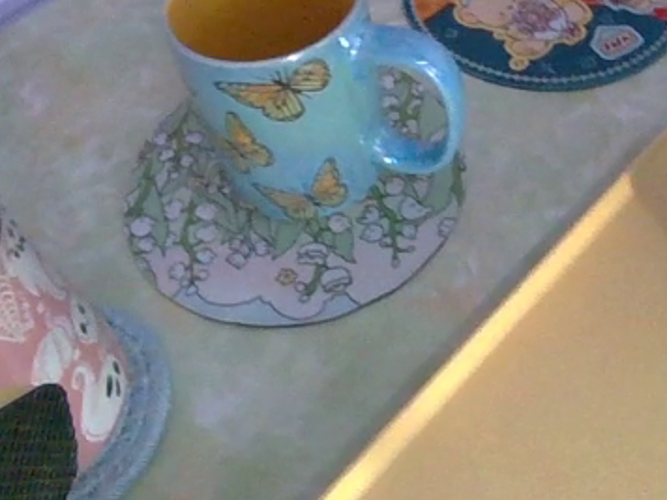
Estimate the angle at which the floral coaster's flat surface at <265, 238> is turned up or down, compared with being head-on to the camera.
Up by 33°
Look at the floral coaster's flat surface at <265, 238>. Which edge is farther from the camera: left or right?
Left
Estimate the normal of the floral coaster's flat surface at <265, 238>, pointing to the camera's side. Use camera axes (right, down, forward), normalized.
[-0.15, -0.52, -0.84]
